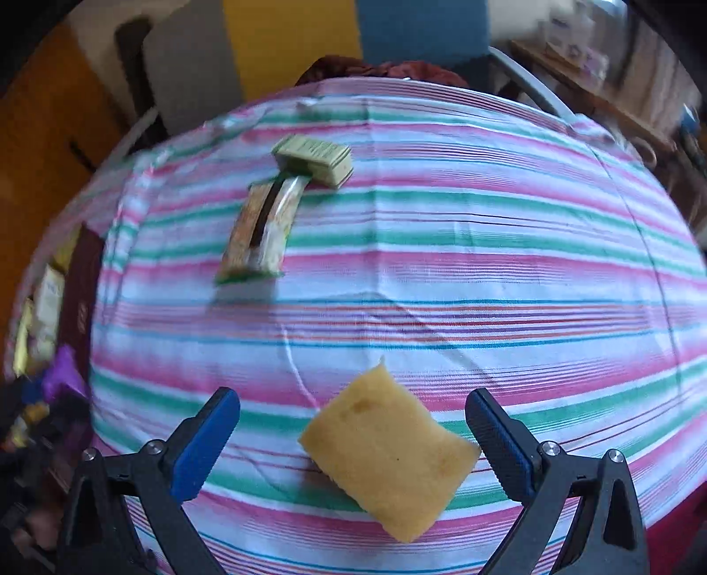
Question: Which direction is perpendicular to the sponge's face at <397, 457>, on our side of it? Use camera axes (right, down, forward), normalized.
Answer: (-0.18, -0.61, -0.77)

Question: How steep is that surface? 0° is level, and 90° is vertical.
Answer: 13 deg.

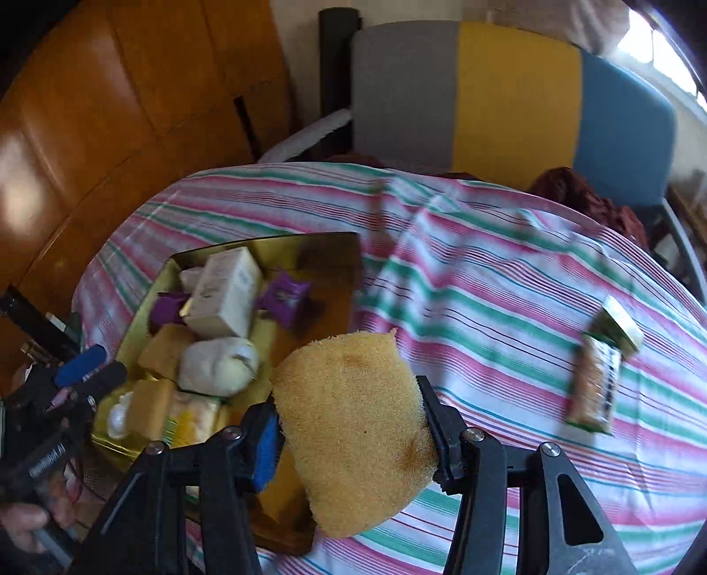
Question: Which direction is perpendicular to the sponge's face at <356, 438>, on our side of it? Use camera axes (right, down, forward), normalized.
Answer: (-0.05, -0.62, -0.78)

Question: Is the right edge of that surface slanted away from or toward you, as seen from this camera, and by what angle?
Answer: Toward by 2 deg.

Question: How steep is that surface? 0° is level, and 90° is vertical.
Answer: 6 deg.

